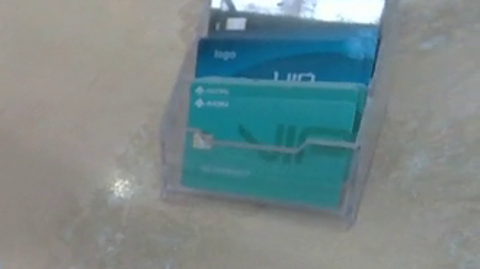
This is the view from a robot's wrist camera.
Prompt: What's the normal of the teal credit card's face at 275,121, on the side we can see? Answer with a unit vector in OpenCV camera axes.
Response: x=-0.26, y=0.06, z=-0.96

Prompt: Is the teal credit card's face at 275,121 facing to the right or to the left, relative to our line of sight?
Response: To the left

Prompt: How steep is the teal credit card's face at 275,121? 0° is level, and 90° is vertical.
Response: 48 deg

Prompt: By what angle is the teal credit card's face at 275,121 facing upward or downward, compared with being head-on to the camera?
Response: 2 deg downward

